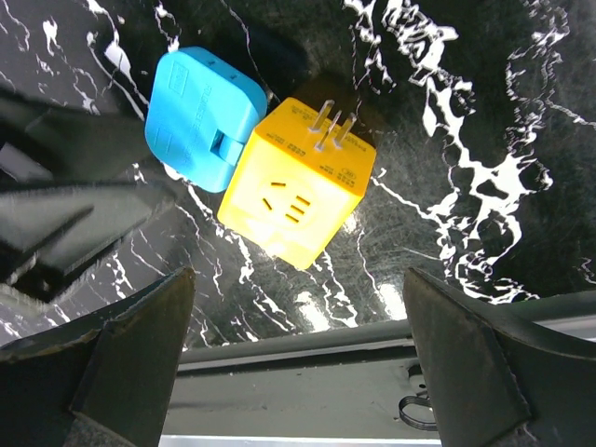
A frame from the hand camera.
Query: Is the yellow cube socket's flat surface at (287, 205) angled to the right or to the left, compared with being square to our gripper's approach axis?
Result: left
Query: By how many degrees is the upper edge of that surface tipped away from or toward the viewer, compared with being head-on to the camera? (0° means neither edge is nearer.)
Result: 32 degrees toward
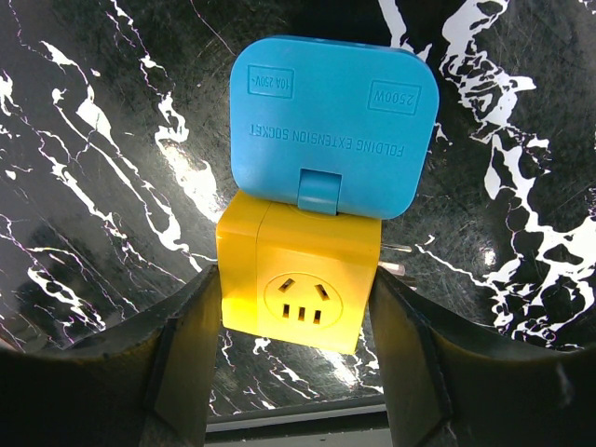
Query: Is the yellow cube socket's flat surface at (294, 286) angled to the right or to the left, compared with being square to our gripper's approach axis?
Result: left
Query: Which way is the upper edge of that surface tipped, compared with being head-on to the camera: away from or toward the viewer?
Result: toward
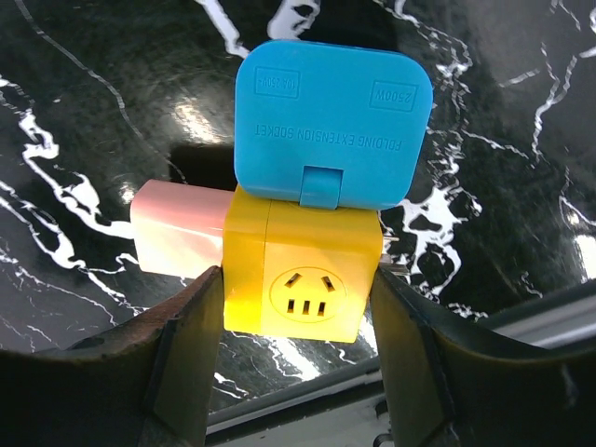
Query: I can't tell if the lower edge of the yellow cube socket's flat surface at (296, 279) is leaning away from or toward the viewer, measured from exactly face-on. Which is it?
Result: away
